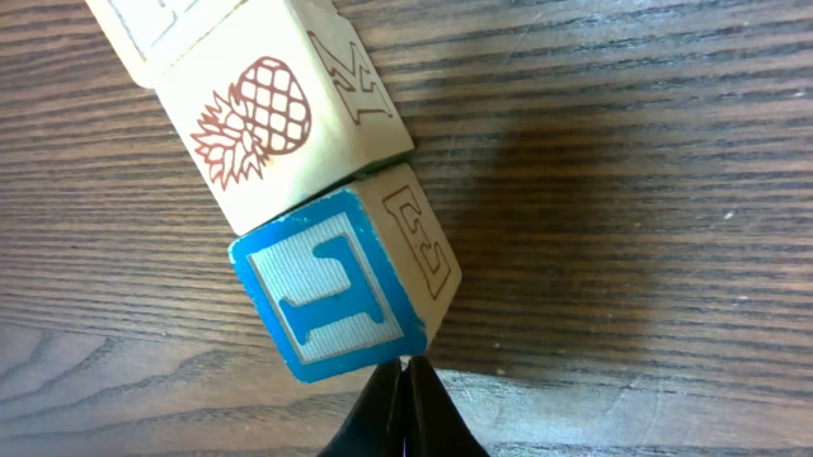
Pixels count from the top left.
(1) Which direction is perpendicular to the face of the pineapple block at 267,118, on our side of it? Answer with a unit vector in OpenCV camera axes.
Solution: [-0.23, 0.26, -0.94]
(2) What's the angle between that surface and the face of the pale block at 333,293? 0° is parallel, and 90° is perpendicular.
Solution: 1°
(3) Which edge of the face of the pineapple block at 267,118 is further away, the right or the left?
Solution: The left edge
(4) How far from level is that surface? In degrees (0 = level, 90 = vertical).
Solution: 4°
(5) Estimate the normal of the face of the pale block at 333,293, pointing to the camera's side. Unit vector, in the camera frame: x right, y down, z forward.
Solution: [-0.24, 0.26, -0.93]
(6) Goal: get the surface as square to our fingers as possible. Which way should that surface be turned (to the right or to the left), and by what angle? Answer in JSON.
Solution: {"turn": "right", "degrees": 14}
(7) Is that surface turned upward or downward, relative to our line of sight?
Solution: Down
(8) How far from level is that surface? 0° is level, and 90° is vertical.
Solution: 3°
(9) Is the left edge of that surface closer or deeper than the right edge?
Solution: Deeper
